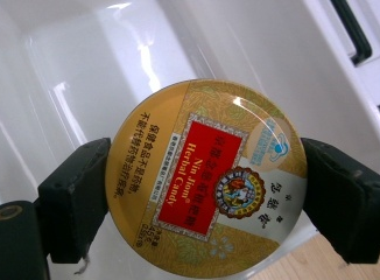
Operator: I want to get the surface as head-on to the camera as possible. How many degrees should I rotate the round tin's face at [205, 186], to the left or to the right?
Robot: turn it left by 6°
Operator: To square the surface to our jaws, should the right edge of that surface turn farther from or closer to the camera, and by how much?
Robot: turn it closer to the camera by 1°
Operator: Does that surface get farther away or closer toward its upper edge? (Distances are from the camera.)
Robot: closer
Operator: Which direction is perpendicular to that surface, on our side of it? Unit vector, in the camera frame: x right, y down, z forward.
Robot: (0.05, 0.09, -0.99)
